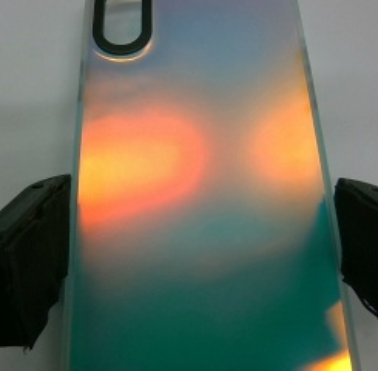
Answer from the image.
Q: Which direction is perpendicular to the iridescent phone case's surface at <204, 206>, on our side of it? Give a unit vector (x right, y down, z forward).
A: x=0.07, y=-0.24, z=-0.97
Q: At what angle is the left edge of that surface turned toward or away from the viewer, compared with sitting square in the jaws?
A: 1 degree toward the viewer.
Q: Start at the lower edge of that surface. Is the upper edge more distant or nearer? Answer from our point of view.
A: More distant.
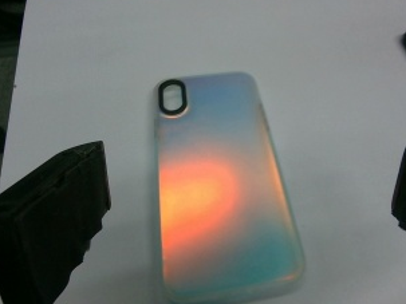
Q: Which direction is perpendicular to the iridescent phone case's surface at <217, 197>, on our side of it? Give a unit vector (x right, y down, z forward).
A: x=0.00, y=-0.51, z=-0.86
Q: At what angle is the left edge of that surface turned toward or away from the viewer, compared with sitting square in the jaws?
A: 4 degrees toward the viewer.
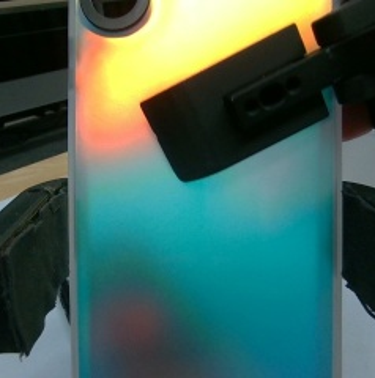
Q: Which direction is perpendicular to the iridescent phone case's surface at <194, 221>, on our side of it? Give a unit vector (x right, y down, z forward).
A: x=0.06, y=-0.07, z=-1.00
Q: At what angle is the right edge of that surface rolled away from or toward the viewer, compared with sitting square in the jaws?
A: 0 degrees.
